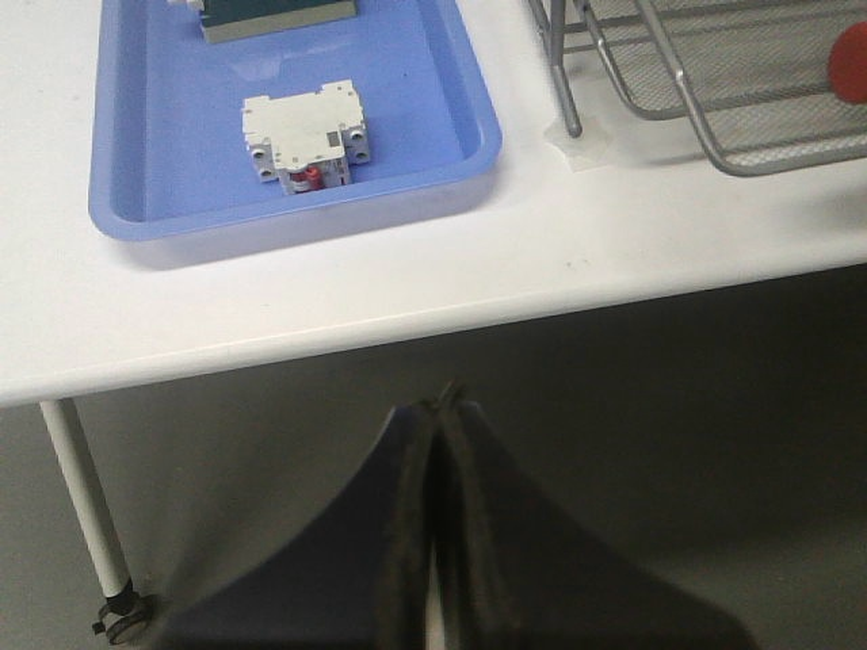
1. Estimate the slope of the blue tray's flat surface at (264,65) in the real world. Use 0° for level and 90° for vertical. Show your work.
Normal (right, down, forward): (-0.04, -0.46, -0.89)
Up: (-0.05, -0.45, -0.89)
Result: 1 degree.
